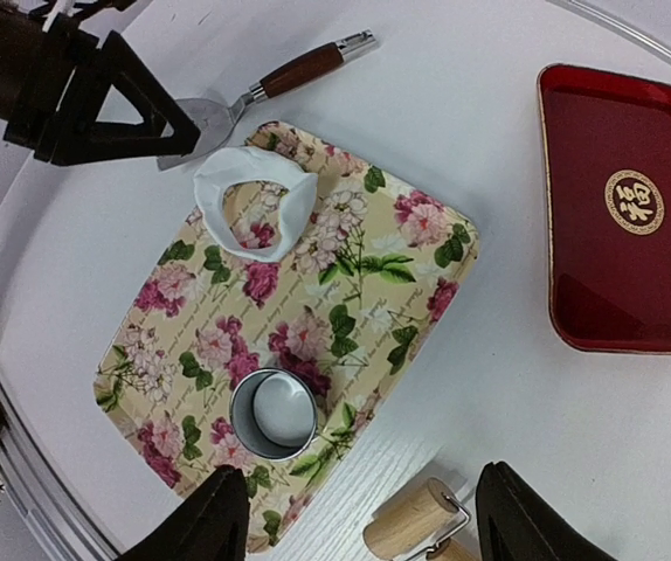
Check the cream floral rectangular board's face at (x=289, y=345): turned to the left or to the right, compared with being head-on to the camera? to the left
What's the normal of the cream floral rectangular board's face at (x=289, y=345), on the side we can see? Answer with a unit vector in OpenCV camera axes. [-0.24, -0.22, -0.95]
